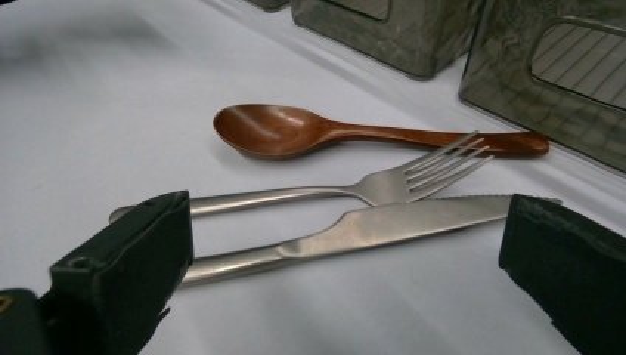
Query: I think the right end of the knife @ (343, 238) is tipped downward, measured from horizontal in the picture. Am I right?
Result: No
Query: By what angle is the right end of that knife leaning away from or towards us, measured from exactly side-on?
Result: Away from us by 6 degrees
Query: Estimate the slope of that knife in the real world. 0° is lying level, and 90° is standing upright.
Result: 1 degree
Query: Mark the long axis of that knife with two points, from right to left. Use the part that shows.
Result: (511, 196) and (181, 278)
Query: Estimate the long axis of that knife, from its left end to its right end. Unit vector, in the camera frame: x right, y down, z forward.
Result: [0.97, -0.23, 0.04]
